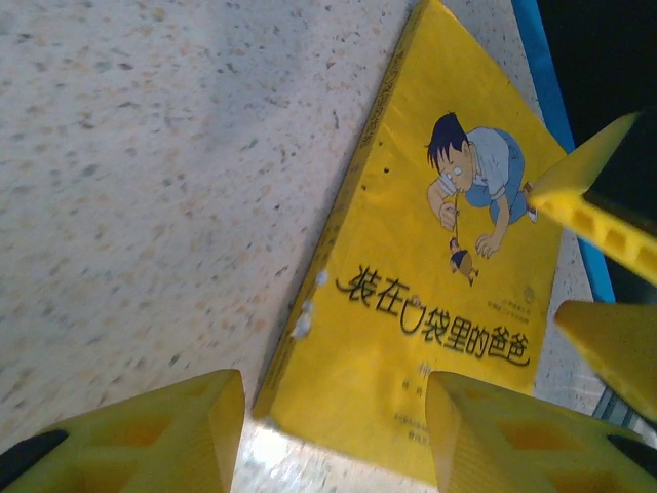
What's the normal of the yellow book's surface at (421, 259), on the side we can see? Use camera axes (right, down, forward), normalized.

x=0.57, y=-0.12, z=-0.81

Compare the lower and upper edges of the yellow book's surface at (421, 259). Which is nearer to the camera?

Lower.

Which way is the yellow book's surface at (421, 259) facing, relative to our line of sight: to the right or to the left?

Right.

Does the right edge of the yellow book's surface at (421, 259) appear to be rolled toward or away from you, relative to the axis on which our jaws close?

Away.

